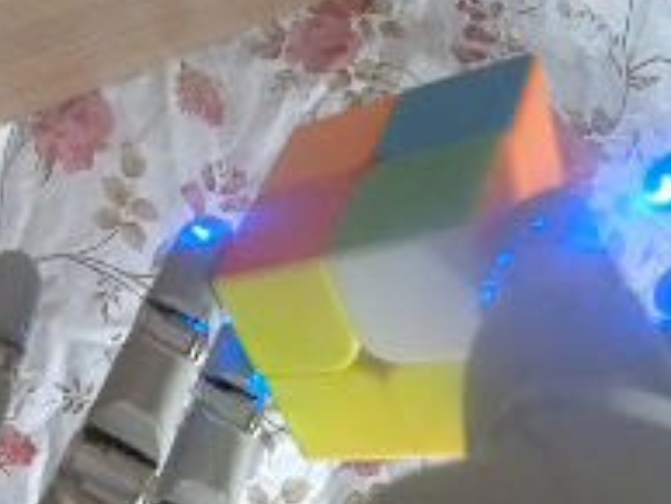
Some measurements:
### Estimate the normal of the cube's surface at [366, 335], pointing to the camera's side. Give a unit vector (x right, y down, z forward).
(-0.22, 0.56, -0.80)

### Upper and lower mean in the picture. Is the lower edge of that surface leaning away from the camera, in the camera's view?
Yes

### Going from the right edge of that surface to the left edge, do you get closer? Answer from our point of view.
No

